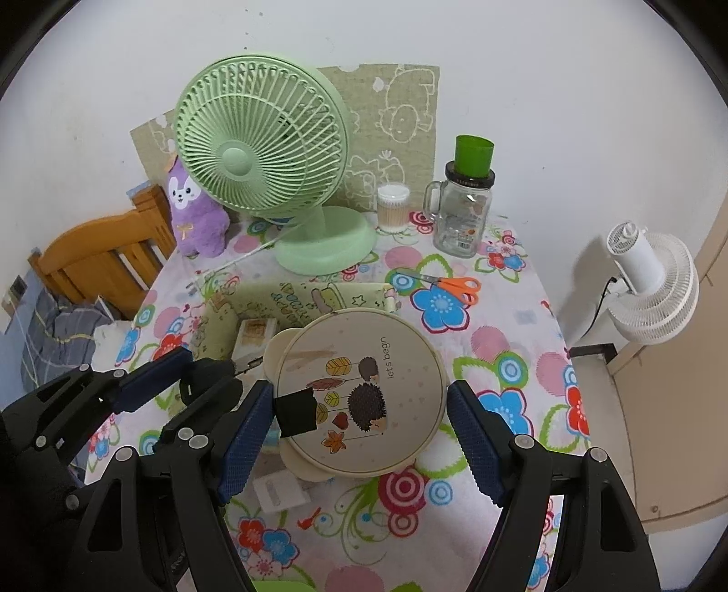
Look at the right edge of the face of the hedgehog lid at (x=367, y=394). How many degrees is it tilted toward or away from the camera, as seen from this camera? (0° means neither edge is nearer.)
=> toward by 2 degrees
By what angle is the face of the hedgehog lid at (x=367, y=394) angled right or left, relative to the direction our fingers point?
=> left by 4 degrees
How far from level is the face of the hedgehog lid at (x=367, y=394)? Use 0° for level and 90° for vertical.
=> 15 degrees
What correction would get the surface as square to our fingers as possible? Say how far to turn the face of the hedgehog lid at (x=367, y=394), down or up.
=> turn it down by 37 degrees
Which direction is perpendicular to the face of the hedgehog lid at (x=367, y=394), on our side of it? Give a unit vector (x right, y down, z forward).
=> x=-0.05, y=-0.43, z=-0.90
